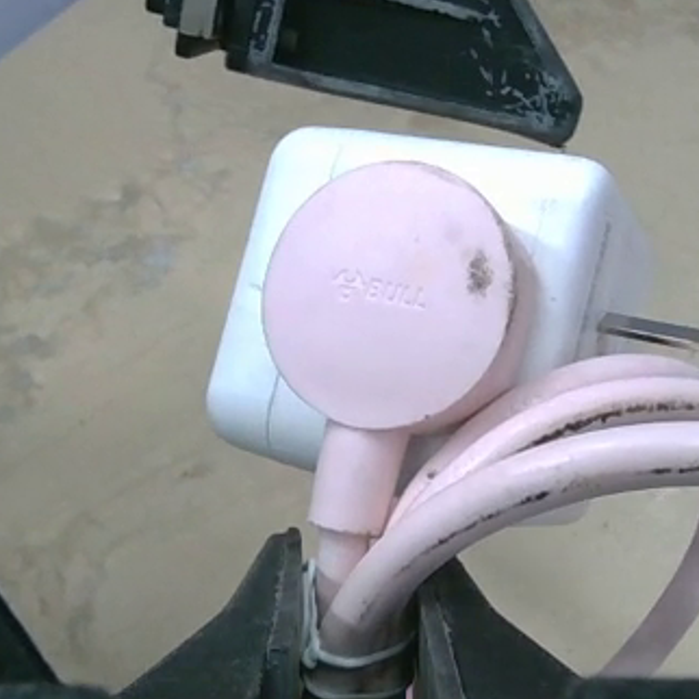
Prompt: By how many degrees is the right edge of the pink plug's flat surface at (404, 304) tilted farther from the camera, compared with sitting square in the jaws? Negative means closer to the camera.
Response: -15

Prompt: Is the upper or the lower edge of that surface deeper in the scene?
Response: Upper.

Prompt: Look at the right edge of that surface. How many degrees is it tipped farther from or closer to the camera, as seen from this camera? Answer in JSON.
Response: {"direction": "closer", "degrees": 14}

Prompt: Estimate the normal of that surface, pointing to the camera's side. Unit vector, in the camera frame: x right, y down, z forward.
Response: x=-0.29, y=-0.20, z=-0.94

